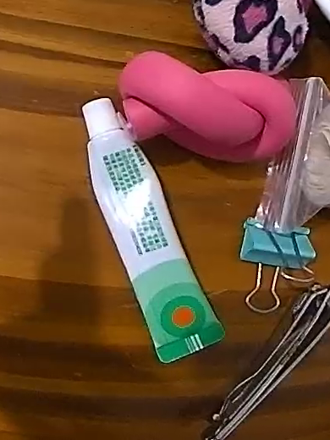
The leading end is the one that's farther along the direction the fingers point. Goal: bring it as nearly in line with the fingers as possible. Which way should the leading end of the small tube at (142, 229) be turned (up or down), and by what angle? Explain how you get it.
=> Ends: upper (95, 99); lower (194, 354)
Axis, lower to upper (right, down, forward): x=-0.34, y=-0.94, z=-0.03
Fingers: x=0.01, y=-0.73, z=0.69
Result: turn it 45° down
